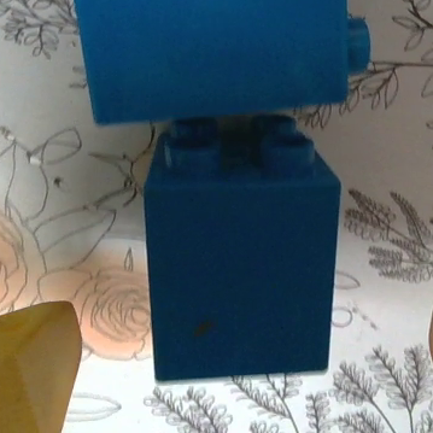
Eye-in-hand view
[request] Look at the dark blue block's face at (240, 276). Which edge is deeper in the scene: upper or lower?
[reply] The lower edge
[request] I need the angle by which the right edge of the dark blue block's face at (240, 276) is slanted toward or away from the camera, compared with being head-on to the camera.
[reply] 4° away from the camera
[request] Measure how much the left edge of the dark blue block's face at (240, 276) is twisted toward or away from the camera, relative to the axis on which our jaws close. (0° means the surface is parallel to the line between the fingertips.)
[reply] 4° toward the camera
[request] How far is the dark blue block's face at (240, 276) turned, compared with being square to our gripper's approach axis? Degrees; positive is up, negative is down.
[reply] 6
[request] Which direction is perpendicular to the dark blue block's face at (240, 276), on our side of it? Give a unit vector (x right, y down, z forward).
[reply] [0.00, 0.47, -0.88]
